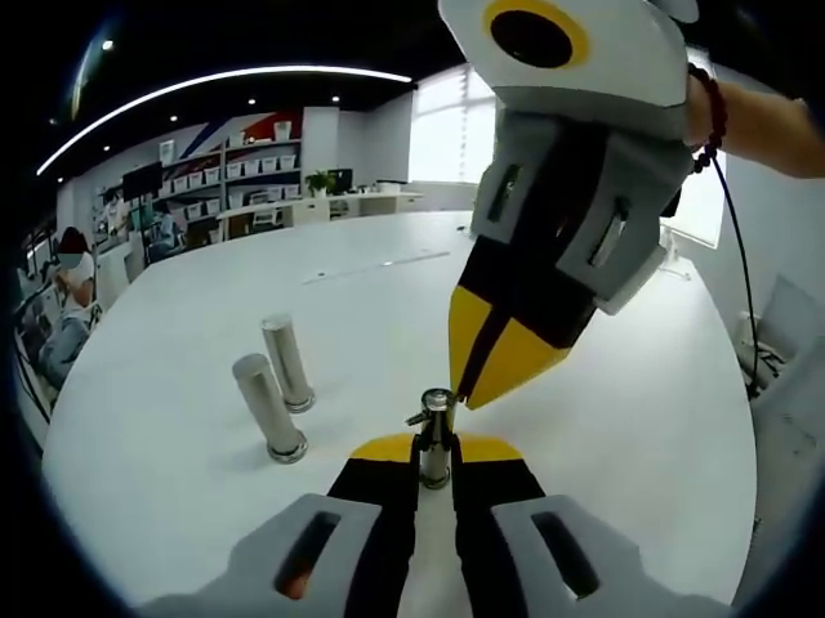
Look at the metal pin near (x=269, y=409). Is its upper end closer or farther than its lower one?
closer
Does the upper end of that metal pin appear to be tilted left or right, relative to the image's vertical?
left
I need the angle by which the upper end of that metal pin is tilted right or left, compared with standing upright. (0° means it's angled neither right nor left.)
0 deg
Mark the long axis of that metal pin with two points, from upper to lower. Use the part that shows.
(x=246, y=355) and (x=297, y=460)
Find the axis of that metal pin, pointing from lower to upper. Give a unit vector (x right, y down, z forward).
(-0.02, -0.90, -0.43)
